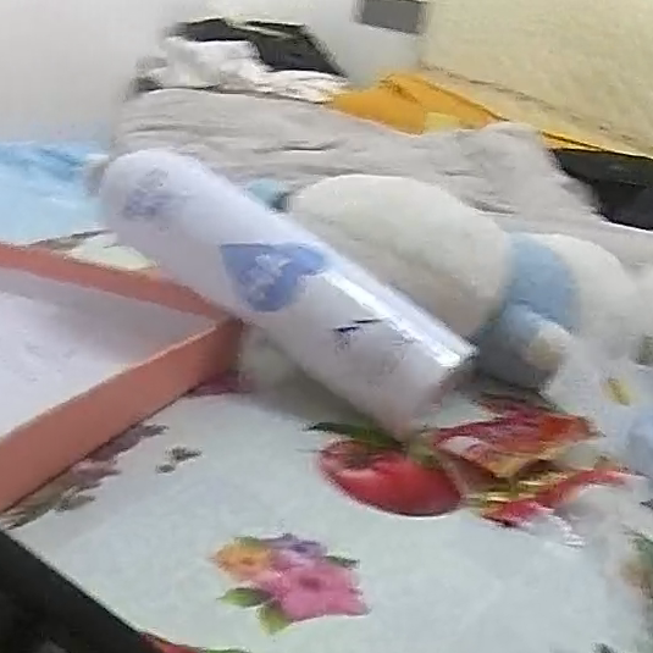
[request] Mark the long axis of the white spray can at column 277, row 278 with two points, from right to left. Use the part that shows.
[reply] column 441, row 401 and column 104, row 167
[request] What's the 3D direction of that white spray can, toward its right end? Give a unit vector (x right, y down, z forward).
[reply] [0.76, 0.58, -0.28]
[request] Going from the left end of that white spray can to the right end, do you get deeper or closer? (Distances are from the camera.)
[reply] closer
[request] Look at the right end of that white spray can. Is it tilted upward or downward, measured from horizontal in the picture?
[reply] down
